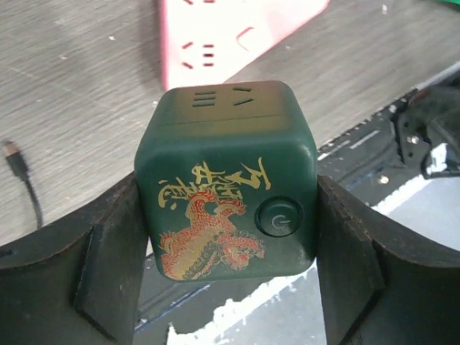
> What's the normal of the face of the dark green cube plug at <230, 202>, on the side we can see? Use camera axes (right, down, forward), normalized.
[0.00, 0.45, -0.89]
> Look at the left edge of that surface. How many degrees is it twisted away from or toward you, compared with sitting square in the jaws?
toward me by 1 deg
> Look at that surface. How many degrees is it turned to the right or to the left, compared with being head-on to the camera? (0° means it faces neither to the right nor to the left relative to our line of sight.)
0 deg
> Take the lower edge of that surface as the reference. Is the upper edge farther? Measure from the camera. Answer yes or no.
no
